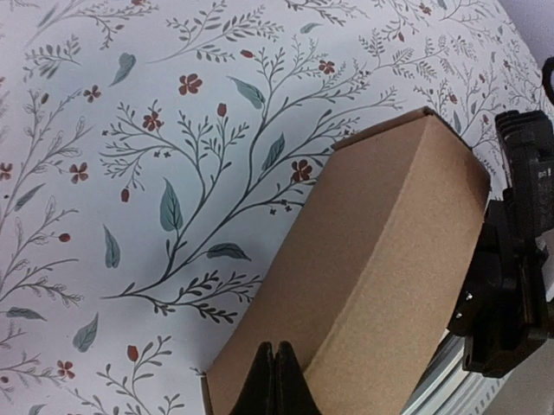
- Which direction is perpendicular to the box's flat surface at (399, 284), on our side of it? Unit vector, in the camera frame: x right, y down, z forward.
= x=0.25, y=-0.09, z=-0.96
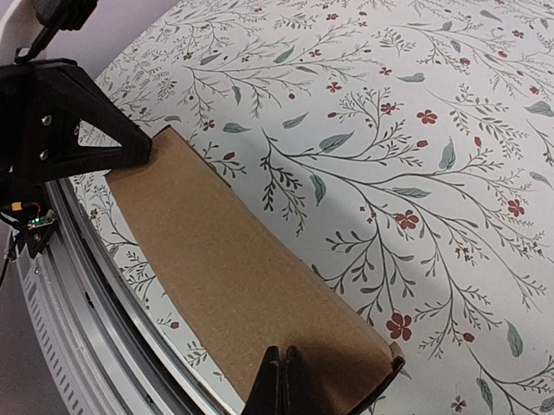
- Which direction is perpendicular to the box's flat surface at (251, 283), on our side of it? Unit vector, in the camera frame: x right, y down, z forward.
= x=-0.25, y=-0.44, z=-0.86
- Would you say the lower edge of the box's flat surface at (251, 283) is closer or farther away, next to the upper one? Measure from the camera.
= closer
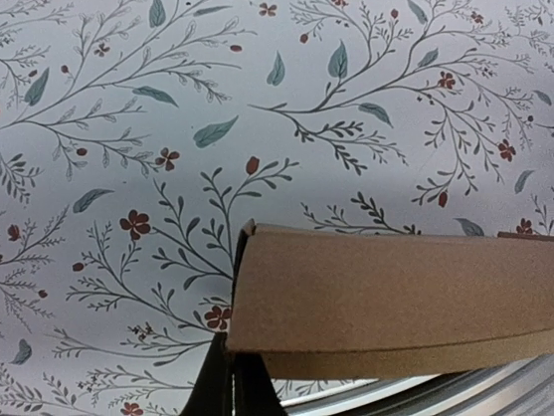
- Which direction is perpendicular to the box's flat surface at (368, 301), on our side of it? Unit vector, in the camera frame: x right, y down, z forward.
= x=0.16, y=-0.84, z=-0.52
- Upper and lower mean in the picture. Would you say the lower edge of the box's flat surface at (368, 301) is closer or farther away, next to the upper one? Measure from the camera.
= closer
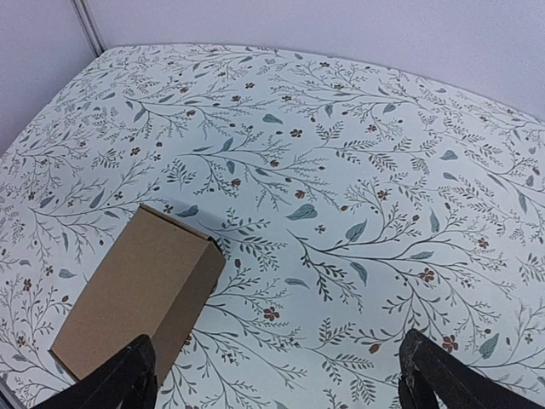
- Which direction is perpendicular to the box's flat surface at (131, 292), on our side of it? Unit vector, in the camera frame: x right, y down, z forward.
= x=-0.07, y=-0.54, z=-0.84
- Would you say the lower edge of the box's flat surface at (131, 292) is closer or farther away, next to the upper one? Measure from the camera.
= closer
